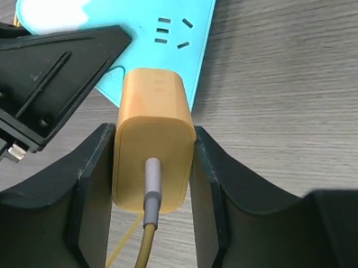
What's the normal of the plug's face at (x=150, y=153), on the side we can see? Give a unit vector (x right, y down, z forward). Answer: (0.13, 0.47, -0.87)
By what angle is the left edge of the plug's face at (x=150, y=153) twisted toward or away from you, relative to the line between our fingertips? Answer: 5° toward me
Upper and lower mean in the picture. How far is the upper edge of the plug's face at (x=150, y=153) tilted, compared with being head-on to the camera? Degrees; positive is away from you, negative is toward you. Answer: -31
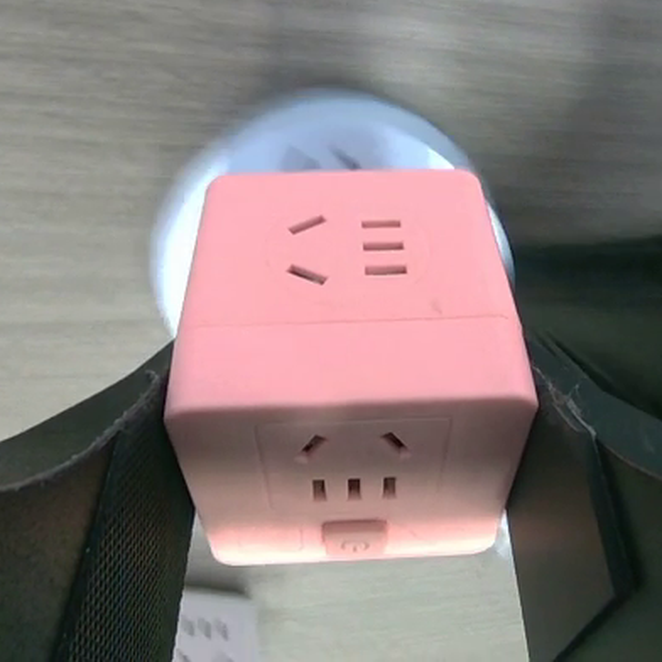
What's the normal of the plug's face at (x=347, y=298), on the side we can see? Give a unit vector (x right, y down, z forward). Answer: (-0.04, -0.64, -0.77)
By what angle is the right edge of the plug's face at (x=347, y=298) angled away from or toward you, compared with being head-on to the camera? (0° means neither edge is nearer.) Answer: 2° toward me
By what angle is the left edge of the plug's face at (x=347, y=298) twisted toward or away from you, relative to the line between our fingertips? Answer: 0°
